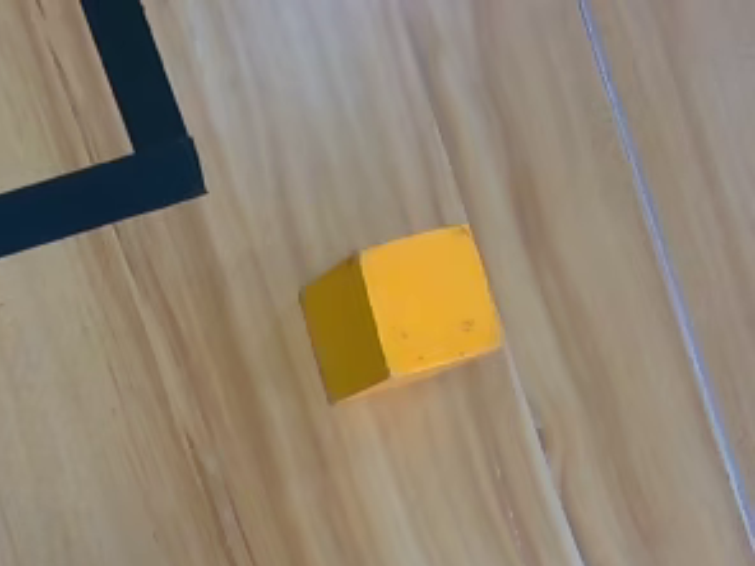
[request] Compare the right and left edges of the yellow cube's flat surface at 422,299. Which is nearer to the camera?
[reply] Left
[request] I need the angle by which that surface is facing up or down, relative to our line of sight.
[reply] 19 deg up
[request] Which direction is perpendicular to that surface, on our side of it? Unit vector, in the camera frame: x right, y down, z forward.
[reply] (0.48, -0.29, -0.83)
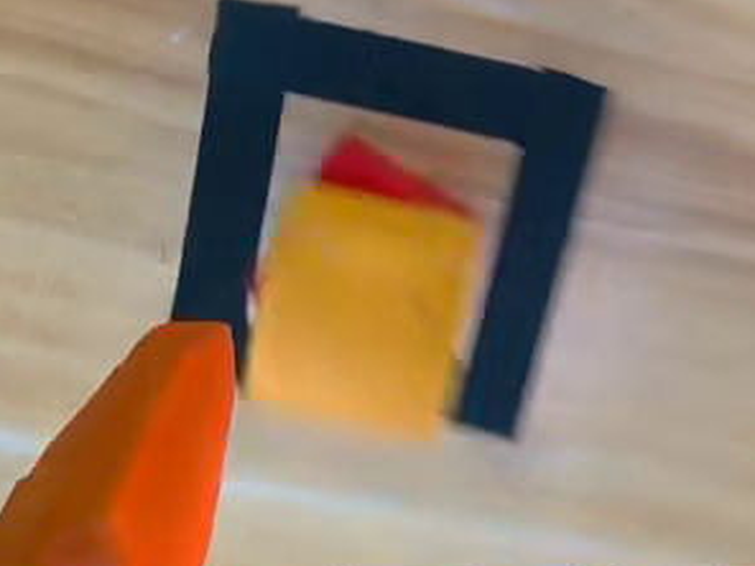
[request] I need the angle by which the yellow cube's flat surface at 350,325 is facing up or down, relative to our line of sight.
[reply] 14 deg down
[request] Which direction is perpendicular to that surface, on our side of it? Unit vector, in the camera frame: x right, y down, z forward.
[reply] (-0.07, 0.20, -0.98)
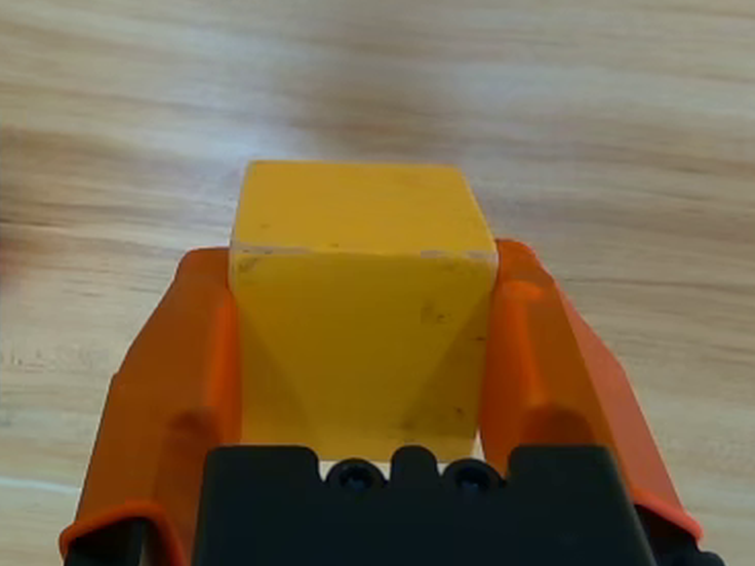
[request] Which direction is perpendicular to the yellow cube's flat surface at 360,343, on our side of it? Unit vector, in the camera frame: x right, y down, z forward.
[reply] (0.04, 0.51, -0.86)
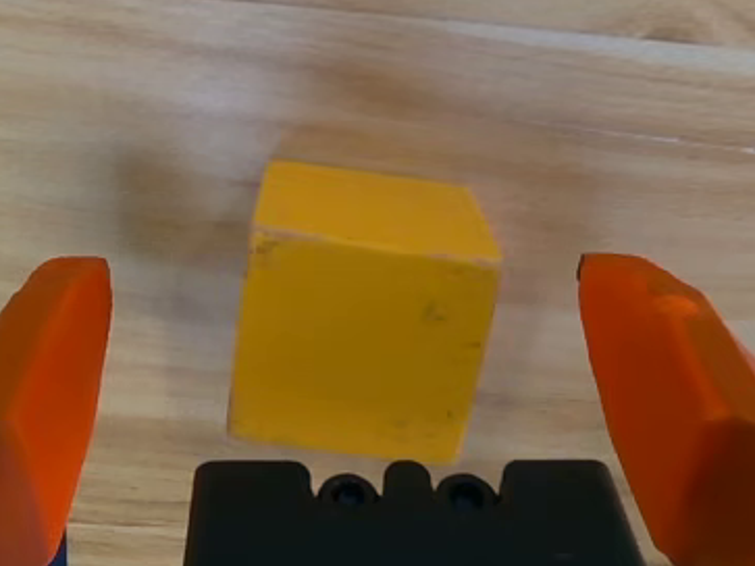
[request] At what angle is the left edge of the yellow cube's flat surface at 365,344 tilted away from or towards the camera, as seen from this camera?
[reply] 2 deg towards
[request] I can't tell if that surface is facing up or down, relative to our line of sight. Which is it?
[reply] Down
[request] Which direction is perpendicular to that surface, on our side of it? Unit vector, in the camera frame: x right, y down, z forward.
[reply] (0.05, 0.39, -0.92)
